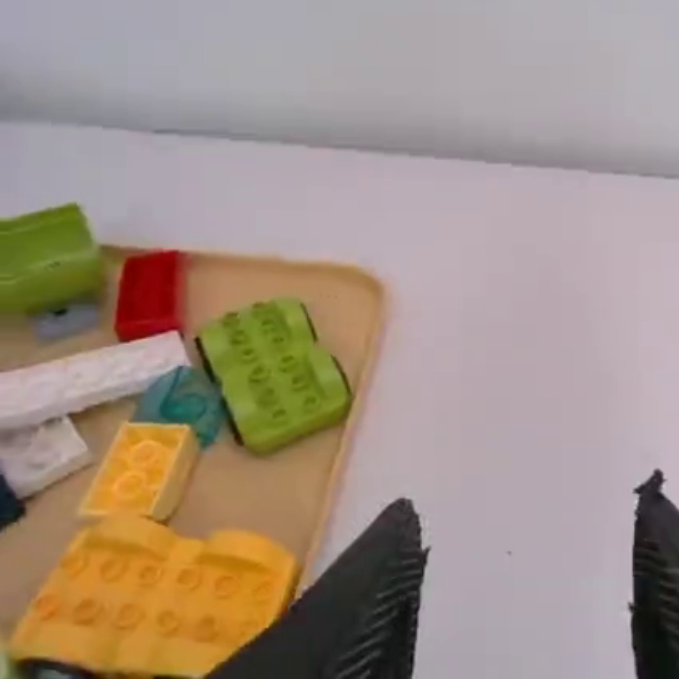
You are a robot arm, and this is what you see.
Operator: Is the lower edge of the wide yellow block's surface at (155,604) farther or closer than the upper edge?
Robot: closer
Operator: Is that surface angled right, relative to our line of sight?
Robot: no
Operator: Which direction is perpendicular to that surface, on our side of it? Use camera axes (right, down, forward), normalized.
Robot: x=-0.09, y=-0.70, z=-0.71
